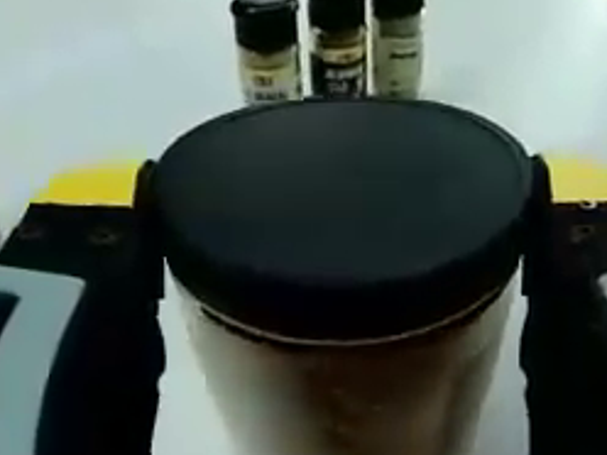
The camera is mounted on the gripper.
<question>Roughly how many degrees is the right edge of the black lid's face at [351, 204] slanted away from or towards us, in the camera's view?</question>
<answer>0°.</answer>
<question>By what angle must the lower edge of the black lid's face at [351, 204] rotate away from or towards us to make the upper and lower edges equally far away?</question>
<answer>Turn it away from us by 52°.</answer>
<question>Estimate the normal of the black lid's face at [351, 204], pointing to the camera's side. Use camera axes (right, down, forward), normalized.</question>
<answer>(-0.04, -0.76, -0.65)</answer>
